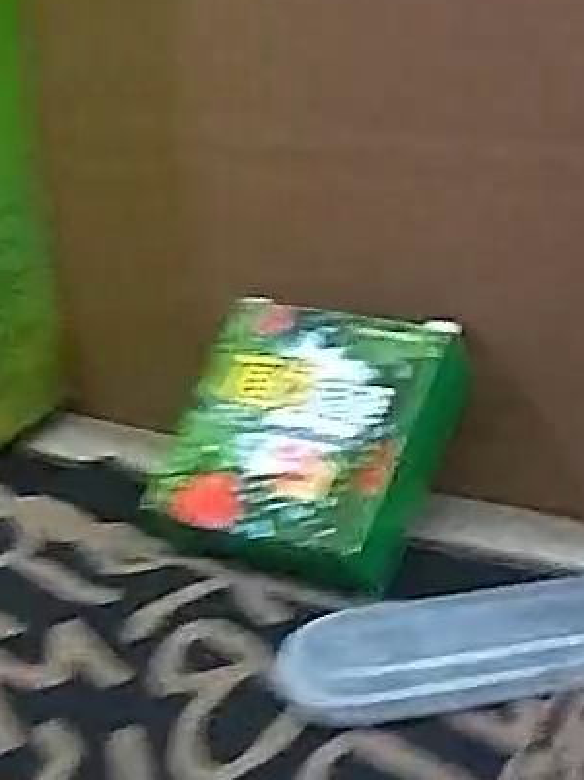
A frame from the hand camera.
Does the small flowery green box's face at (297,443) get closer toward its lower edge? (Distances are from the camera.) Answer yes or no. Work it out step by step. Normal (right, down, forward): [-0.41, -0.52, -0.76]
Result: yes
